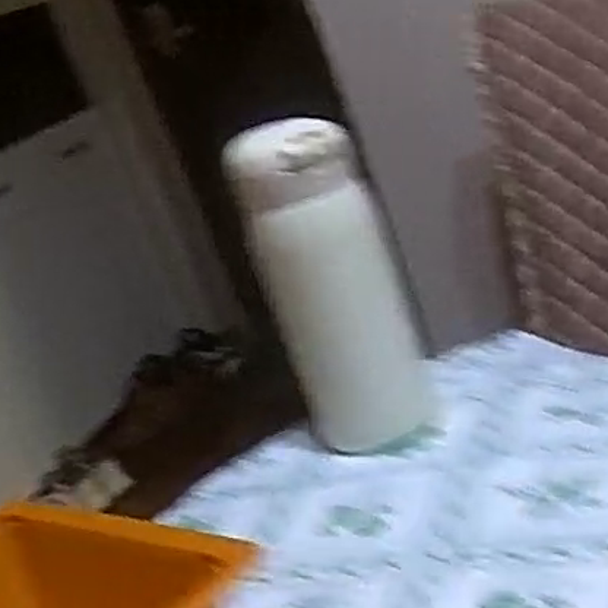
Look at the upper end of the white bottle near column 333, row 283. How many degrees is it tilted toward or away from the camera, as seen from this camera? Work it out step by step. Ends: upper column 277, row 121; lower column 386, row 447
Axis, lower to upper (right, down, forward): (-0.31, -0.92, -0.26)
Result: 15° toward
